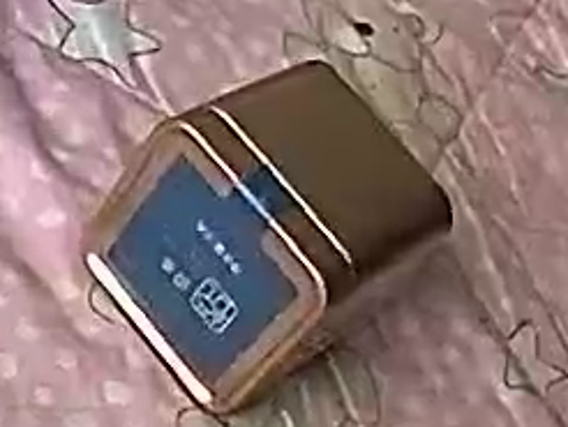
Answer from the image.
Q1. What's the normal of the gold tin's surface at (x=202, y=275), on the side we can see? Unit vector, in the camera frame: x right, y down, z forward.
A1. x=-0.49, y=0.29, z=-0.82

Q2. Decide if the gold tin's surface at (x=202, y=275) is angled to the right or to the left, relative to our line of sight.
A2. left

